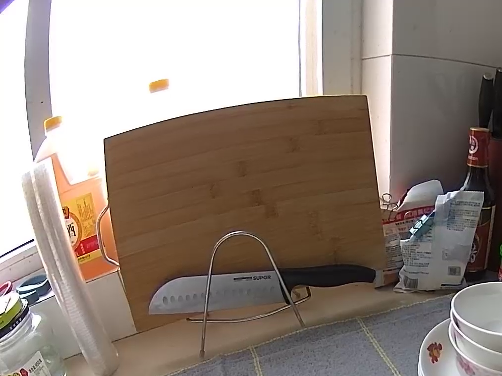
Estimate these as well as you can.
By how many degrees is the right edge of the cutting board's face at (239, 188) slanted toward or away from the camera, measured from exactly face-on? 4° away
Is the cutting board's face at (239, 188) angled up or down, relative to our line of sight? up
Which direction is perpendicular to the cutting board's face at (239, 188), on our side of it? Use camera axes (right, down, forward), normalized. x=0.10, y=-0.19, z=-0.98
